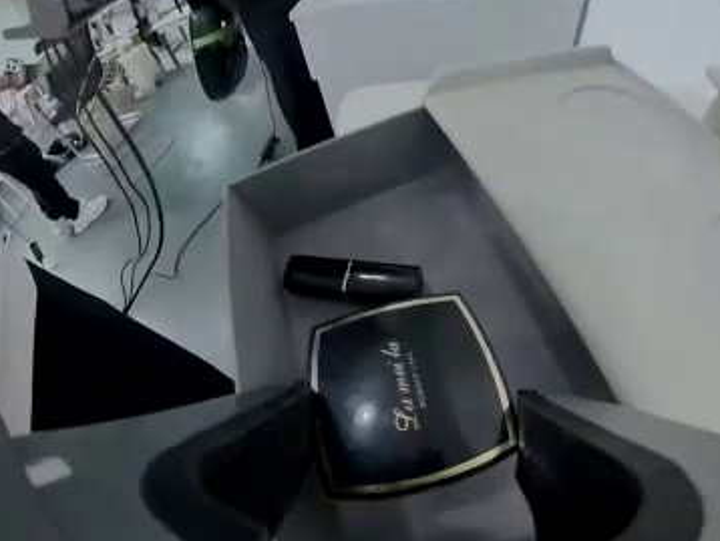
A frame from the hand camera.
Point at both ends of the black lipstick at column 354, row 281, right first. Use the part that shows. column 423, row 286 and column 283, row 275
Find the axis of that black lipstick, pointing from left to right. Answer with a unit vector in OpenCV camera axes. [0.96, 0.07, -0.28]
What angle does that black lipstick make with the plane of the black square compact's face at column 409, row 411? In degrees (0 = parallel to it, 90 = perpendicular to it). 2 degrees.
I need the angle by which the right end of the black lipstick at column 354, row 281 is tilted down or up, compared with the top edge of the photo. 5 degrees down.
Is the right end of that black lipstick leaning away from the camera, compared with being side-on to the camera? No.
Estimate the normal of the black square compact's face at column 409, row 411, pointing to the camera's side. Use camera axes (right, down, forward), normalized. [-0.18, -0.45, -0.87]
